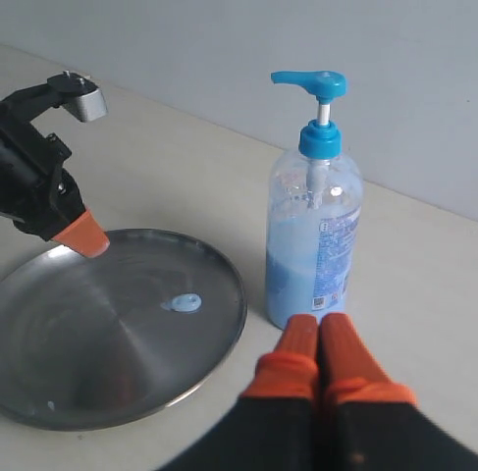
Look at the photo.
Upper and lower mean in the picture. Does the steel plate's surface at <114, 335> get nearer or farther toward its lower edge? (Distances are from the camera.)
Nearer.
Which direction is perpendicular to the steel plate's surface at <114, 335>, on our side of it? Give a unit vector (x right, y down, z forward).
(-0.01, -0.77, -0.64)
